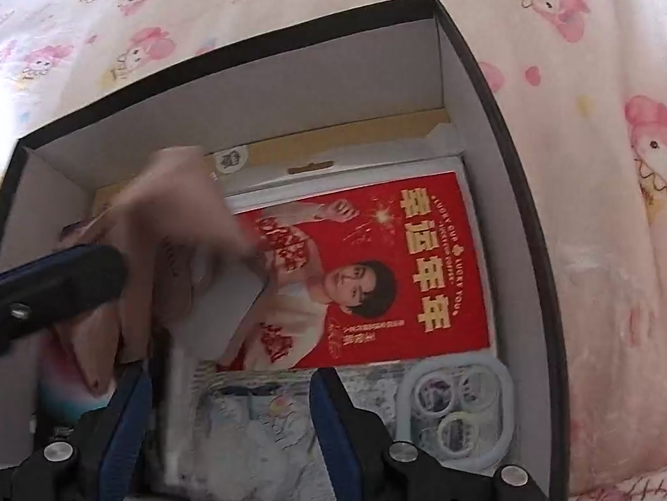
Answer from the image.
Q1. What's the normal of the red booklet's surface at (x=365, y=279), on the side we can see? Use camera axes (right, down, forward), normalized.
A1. [-0.21, -0.36, -0.91]

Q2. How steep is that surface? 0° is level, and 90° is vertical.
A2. 1 degree

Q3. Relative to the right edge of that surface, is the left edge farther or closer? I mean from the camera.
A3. farther

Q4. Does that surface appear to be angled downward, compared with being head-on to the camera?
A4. no

